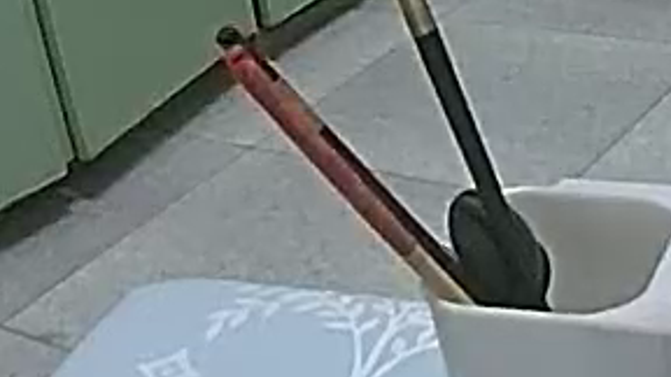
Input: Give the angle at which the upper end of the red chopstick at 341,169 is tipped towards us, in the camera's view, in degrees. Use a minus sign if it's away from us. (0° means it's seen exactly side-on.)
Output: 30
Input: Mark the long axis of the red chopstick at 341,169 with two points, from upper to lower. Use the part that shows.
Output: 218,33 and 466,304
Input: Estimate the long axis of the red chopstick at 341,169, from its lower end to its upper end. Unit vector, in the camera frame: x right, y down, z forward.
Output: x=-0.59, y=-0.63, z=-0.50
